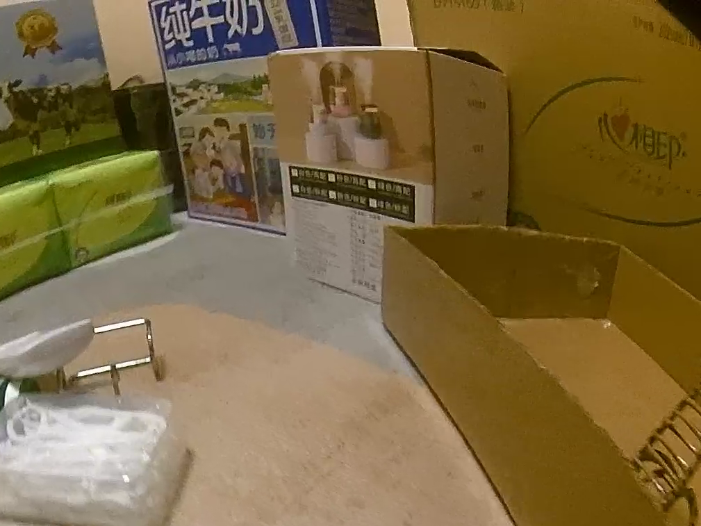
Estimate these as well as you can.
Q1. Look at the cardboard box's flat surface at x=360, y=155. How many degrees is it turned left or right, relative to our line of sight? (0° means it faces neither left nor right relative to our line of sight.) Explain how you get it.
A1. Normal (right, down, forward): [-0.61, 0.24, -0.76]
Result: left by 36 deg

